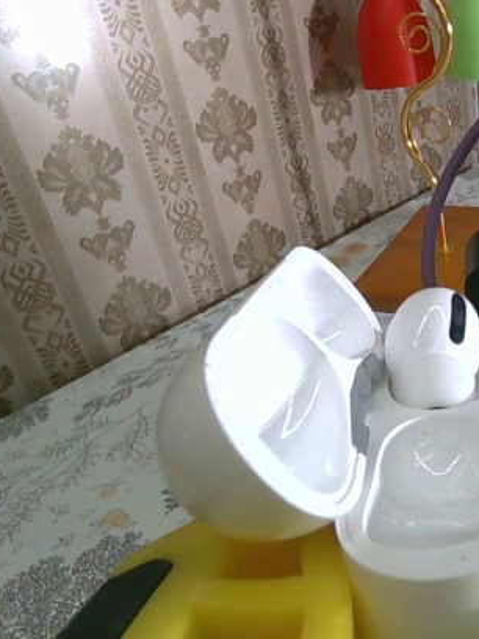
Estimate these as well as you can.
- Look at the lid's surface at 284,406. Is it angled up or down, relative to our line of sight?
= up
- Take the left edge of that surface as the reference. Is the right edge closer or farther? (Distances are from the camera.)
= farther
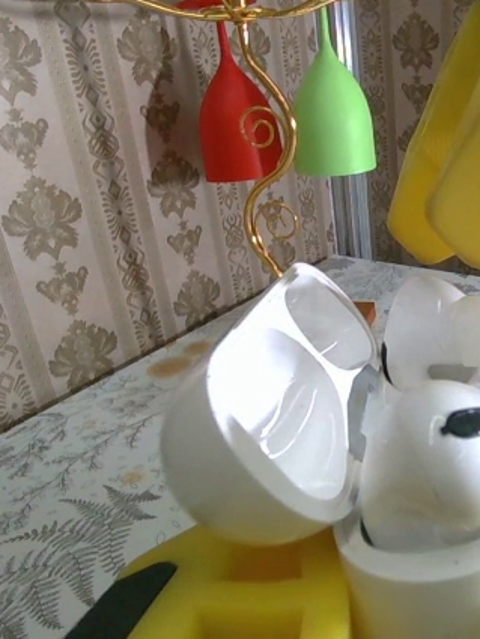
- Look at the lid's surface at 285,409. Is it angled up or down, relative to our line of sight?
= up
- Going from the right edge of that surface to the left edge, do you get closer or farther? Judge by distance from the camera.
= closer
